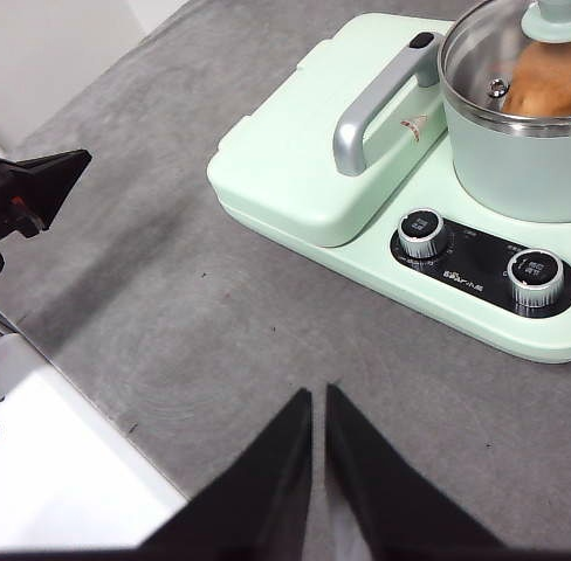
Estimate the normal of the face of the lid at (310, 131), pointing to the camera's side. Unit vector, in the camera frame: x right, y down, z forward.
x=-0.36, y=-0.55, z=-0.75

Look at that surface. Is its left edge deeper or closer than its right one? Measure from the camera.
deeper

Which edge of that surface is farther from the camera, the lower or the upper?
the upper edge

